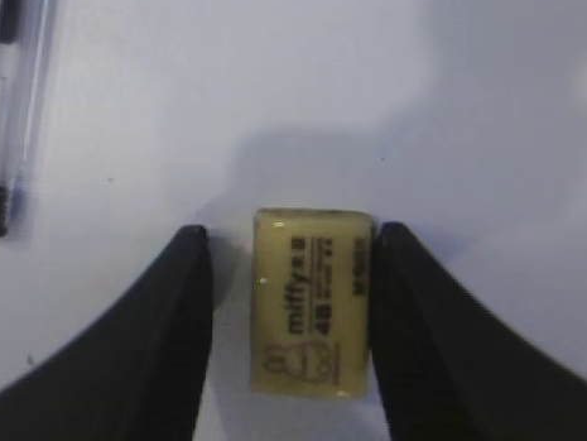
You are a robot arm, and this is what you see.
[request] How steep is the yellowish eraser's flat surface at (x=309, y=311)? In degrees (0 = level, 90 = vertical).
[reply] 4 degrees.
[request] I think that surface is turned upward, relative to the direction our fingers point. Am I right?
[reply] Yep.
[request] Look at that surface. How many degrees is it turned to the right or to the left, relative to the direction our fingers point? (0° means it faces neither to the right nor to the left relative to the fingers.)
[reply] 7 degrees to the left.
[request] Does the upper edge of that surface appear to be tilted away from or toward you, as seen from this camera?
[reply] Toward me.
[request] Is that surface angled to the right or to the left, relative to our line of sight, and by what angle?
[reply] 4 degrees to the left.
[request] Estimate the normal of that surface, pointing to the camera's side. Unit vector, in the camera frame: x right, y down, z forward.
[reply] x=-0.08, y=0.18, z=-0.98
